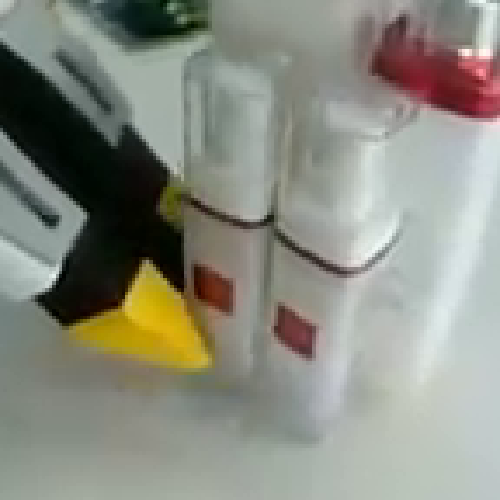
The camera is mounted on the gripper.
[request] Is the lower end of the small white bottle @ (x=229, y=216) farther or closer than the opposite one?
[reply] farther
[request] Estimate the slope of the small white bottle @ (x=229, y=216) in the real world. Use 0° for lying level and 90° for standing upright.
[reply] 81 degrees
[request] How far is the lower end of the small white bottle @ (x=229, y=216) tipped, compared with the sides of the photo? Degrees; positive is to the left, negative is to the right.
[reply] -1
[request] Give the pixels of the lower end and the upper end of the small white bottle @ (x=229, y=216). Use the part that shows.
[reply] (x=230, y=383) and (x=225, y=49)
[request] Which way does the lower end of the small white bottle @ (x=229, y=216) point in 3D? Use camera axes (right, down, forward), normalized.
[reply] [-0.01, 0.84, 0.55]
